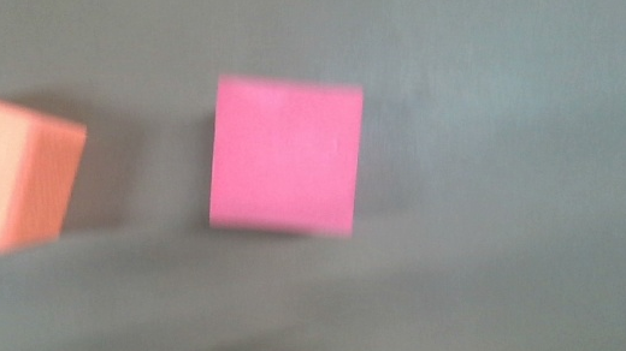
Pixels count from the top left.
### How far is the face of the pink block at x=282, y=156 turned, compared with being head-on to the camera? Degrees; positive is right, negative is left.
1

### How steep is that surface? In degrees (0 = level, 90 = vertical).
1°

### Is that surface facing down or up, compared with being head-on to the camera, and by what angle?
Up by 3°

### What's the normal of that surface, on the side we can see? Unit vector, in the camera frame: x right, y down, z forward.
x=0.08, y=-0.01, z=-1.00

